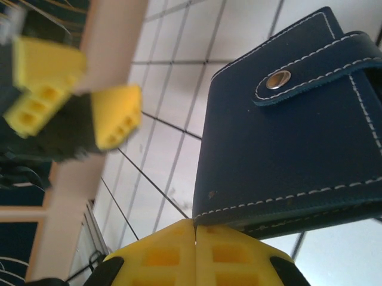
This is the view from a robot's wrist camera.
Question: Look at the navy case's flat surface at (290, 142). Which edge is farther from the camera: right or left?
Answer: Left.

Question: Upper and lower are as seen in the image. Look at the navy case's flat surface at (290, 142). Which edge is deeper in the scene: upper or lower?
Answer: Upper.

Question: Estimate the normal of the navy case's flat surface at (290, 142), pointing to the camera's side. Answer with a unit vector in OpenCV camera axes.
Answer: x=-0.64, y=-0.51, z=-0.57

